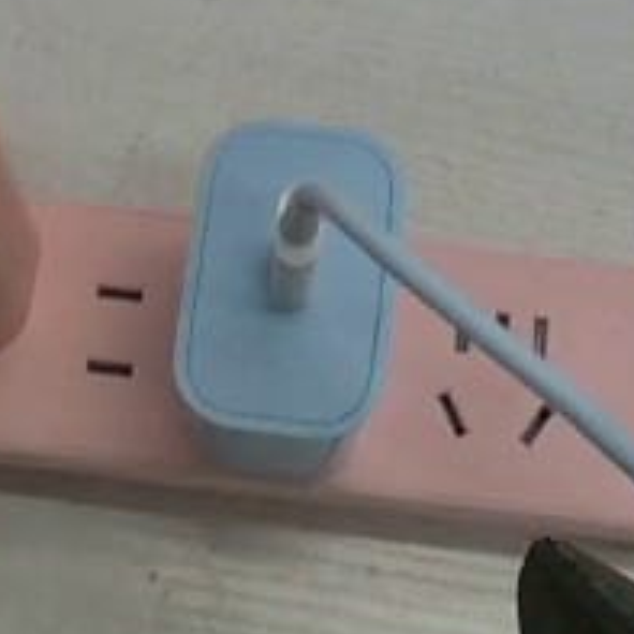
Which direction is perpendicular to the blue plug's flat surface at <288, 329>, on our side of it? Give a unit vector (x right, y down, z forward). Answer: (0.00, -0.27, -0.96)
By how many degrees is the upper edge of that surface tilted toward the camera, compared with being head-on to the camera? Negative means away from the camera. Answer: -15
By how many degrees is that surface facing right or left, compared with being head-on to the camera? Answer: left by 1°
